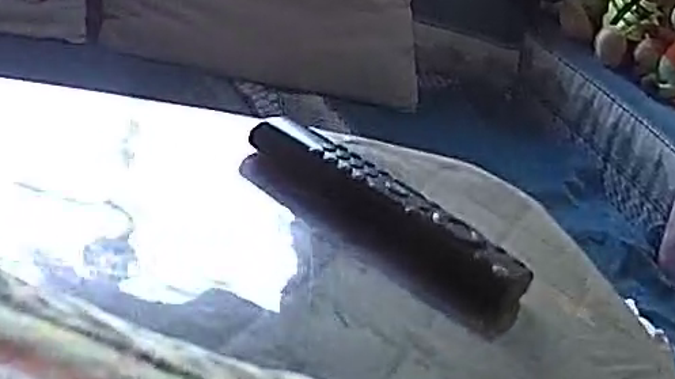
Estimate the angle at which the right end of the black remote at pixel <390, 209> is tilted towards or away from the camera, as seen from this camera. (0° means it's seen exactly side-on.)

towards by 20 degrees

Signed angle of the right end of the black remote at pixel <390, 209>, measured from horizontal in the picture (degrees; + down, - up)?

33

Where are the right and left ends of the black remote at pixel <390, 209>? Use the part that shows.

<521, 299> and <254, 126>

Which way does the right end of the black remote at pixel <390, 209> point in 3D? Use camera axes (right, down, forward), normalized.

x=0.80, y=0.46, z=-0.39

